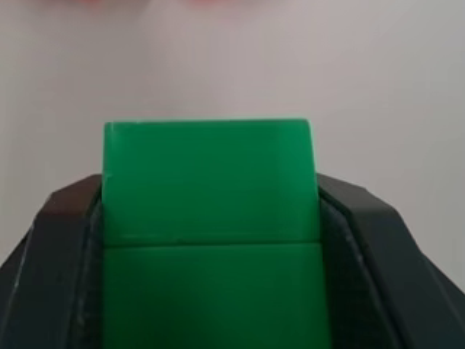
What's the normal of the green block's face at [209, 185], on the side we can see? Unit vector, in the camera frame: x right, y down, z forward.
[0.08, -0.29, -0.95]
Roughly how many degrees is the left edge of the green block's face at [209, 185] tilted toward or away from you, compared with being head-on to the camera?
3° toward me
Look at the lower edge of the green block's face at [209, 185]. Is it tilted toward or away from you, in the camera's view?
toward me
